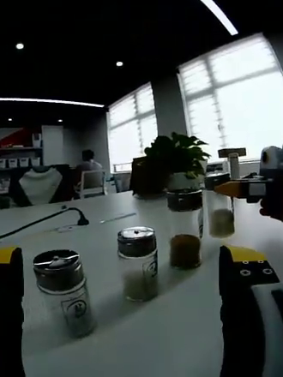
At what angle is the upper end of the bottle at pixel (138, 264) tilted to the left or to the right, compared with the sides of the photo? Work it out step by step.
Ends: upper (134, 227); lower (142, 301)
Result: To the left by 6°.
